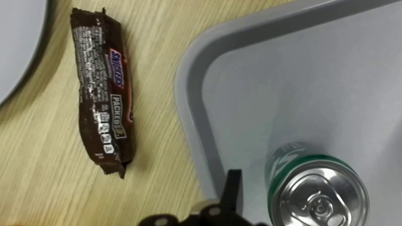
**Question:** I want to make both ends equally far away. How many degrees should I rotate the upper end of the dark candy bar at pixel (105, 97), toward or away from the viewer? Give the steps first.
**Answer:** Ends: upper (96, 8); lower (113, 179)
Axis, lower to upper (right, down, forward): x=-0.06, y=-1.00, z=0.06
Result: turn it toward the viewer by 7°

